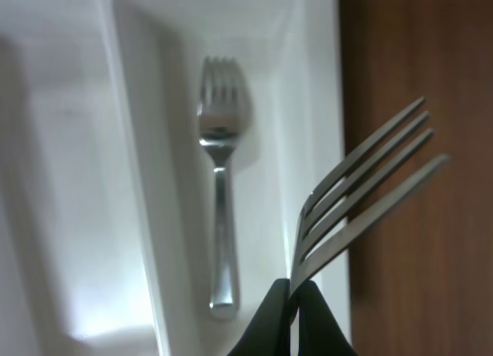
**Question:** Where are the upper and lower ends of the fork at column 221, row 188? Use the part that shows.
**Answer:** column 217, row 58 and column 226, row 320

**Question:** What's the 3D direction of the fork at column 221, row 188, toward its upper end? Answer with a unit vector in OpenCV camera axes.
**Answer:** (-0.02, -0.98, -0.18)

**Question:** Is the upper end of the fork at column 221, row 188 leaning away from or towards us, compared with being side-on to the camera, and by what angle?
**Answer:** towards by 14°

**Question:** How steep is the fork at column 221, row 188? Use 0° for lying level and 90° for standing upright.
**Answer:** 2°

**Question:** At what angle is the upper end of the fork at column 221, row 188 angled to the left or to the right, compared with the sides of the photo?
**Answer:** left by 2°

